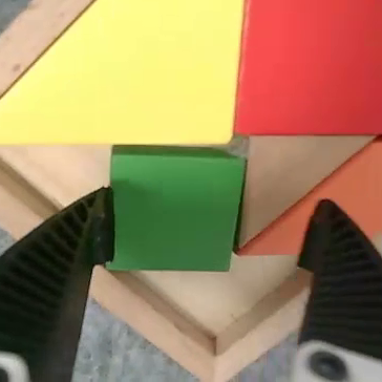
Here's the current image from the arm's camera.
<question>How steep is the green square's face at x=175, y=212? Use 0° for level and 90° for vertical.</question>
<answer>1°</answer>
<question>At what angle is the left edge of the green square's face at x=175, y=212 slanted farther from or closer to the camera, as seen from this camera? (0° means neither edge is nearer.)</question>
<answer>7° closer to the camera</answer>
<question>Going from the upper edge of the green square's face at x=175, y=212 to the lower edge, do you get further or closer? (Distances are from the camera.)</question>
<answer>Further</answer>
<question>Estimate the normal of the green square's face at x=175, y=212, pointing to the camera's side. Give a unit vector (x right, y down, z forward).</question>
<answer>[0.14, 0.43, -0.89]</answer>
